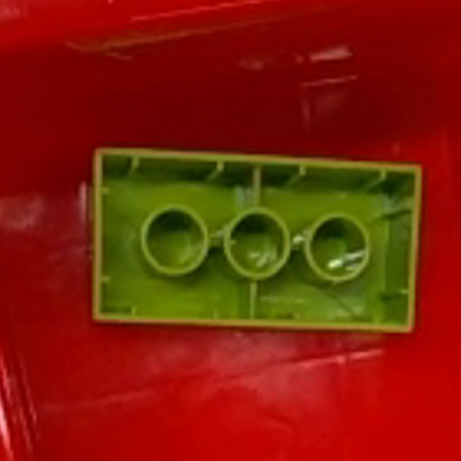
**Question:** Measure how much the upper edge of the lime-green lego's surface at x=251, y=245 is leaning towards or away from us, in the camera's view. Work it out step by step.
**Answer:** Normal (right, down, forward): (0.12, 0.02, -0.99)
Result: towards by 1 degree

